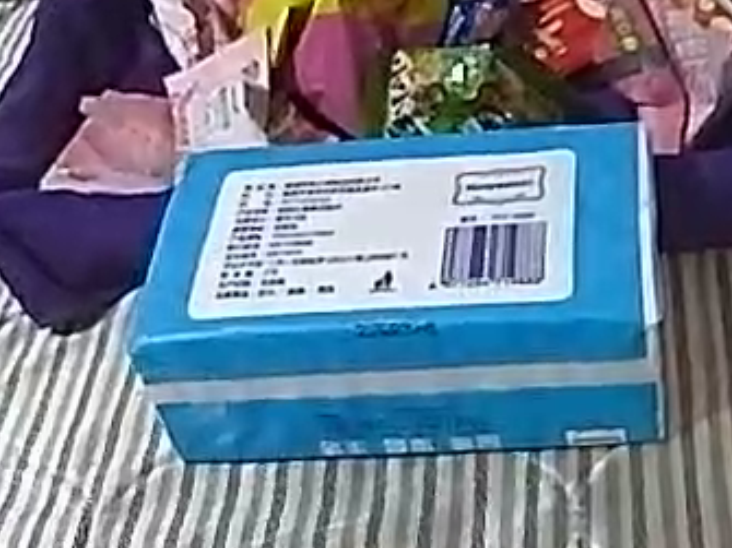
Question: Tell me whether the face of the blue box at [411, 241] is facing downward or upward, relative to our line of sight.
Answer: Upward

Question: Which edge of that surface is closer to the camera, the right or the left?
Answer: The right edge

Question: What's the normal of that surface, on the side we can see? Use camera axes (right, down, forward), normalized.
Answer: (-0.20, -0.69, -0.70)

